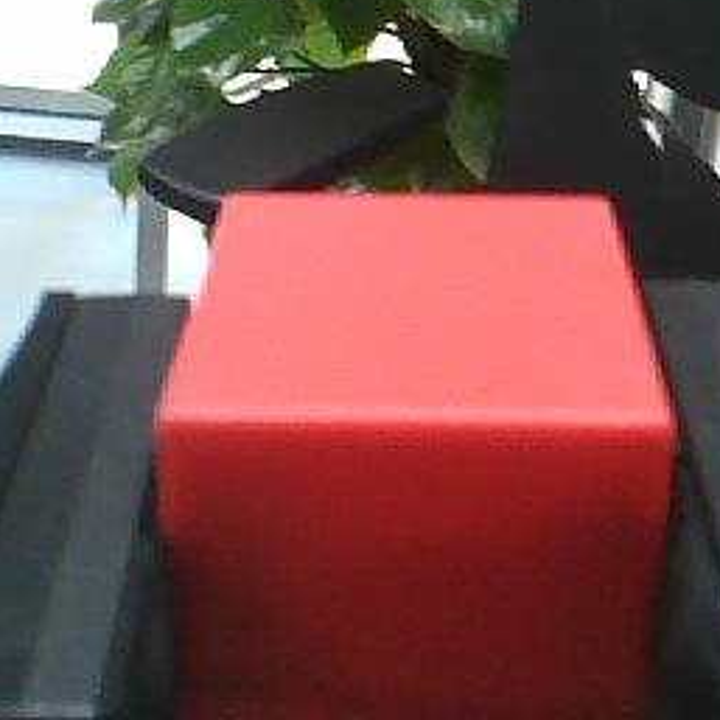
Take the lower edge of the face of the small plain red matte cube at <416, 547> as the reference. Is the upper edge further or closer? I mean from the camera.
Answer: closer
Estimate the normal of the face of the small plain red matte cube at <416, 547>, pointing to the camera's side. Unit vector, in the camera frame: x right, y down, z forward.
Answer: x=-0.02, y=0.58, z=-0.82
